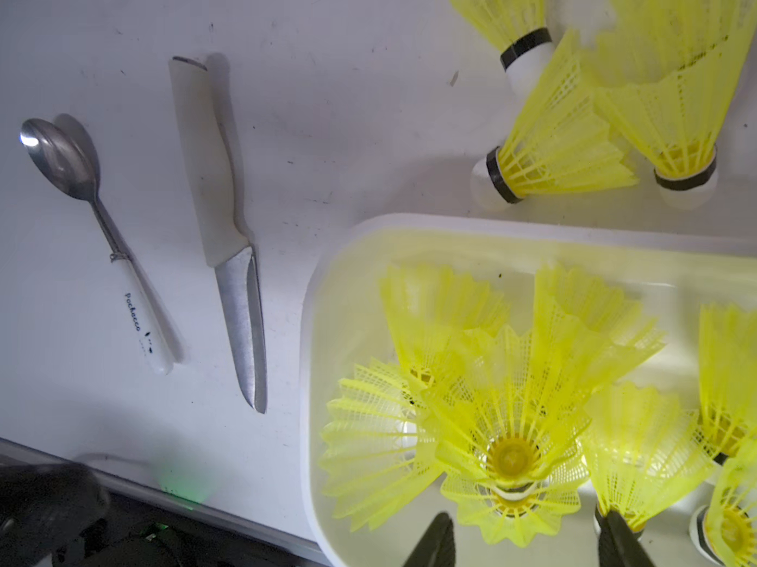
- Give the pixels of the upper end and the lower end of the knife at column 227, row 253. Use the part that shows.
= column 182, row 57 and column 264, row 412
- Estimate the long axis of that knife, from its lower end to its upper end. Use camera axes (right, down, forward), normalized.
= x=-0.13, y=-0.99, z=-0.08
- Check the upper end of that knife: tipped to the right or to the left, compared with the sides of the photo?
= left
